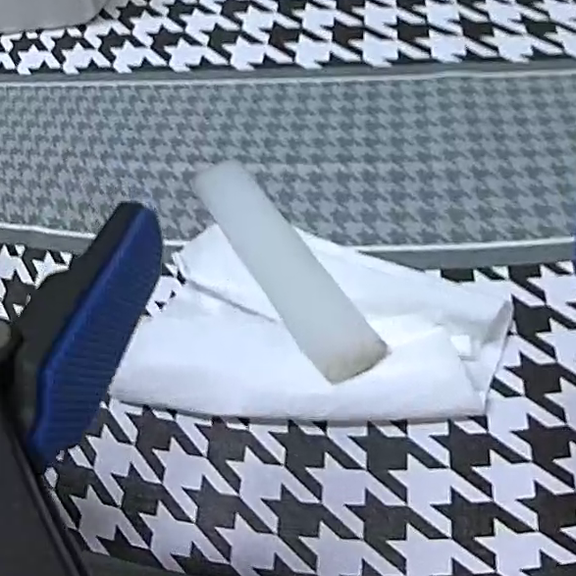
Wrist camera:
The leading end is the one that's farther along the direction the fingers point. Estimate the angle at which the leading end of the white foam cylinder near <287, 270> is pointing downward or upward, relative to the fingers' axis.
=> Upward by 15°
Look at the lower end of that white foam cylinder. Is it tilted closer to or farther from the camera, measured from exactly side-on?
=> Closer to the camera
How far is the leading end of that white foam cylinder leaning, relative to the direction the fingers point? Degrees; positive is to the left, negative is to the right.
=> 35
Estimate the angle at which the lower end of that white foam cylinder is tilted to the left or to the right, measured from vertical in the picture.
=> To the right by 36°
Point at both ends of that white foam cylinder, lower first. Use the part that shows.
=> <365, 372> and <213, 165>
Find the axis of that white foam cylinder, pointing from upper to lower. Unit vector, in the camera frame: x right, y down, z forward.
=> (0.47, 0.68, -0.57)
